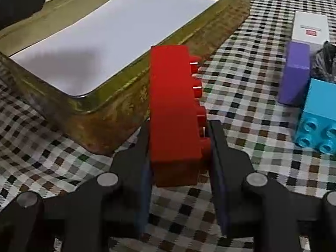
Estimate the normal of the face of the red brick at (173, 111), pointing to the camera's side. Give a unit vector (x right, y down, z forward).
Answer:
(-0.06, -0.57, -0.82)
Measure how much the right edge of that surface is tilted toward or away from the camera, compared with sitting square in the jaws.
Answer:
2 degrees toward the camera.
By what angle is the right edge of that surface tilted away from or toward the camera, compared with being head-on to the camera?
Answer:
3 degrees toward the camera.
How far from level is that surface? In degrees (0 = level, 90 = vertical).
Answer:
9 degrees.
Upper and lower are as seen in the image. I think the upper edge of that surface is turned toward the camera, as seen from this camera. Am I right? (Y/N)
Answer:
N
